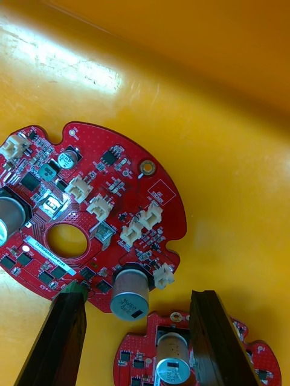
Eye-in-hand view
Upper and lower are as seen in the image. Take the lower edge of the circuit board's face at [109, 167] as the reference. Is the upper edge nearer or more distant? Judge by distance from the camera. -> nearer
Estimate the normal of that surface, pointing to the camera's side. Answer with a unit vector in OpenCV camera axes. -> (0.09, 0.27, -0.96)
